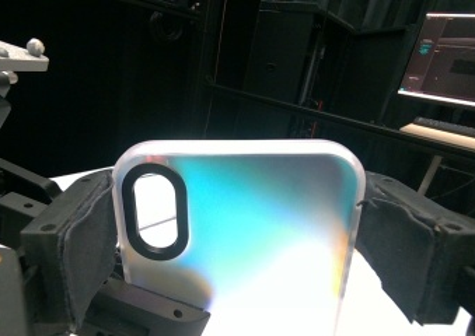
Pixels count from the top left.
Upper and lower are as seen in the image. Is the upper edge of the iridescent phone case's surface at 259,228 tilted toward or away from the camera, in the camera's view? toward the camera
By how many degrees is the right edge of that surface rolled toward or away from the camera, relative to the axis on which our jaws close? 3° toward the camera
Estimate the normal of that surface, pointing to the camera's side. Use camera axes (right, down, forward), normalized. (0.06, 0.29, -0.95)
